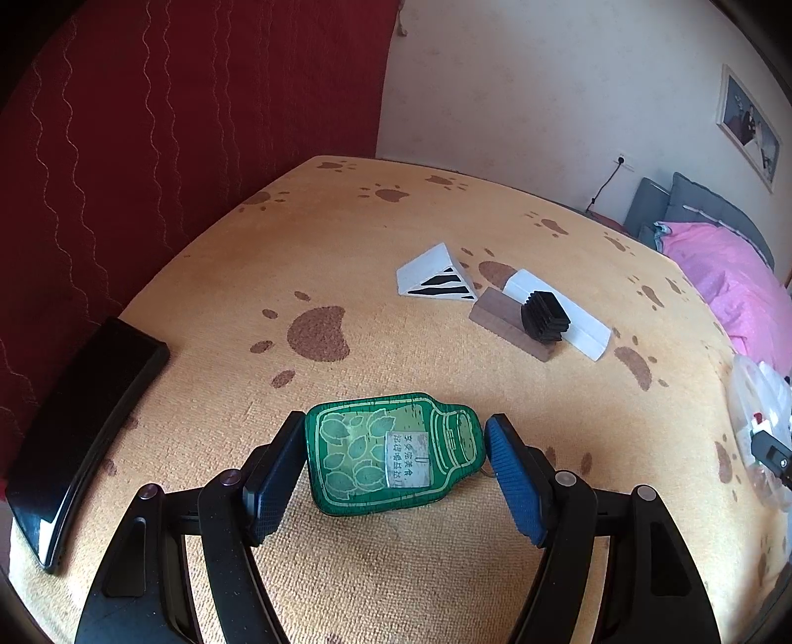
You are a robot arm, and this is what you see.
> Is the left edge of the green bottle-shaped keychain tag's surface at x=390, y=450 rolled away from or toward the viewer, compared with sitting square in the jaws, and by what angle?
5° toward.
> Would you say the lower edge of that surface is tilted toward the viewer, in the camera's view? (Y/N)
Y
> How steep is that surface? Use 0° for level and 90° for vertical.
12°.
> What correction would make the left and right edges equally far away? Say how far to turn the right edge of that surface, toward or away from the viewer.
Turn it 4° toward the viewer.
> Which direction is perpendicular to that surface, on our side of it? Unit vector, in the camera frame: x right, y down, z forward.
[0.09, -0.56, -0.82]
